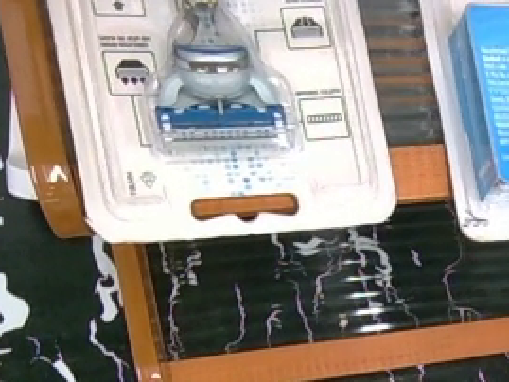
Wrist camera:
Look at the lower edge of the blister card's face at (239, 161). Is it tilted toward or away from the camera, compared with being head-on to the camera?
Toward the camera.
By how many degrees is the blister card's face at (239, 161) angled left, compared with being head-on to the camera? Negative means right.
0
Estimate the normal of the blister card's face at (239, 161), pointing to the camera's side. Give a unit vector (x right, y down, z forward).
(0.02, -0.39, -0.92)
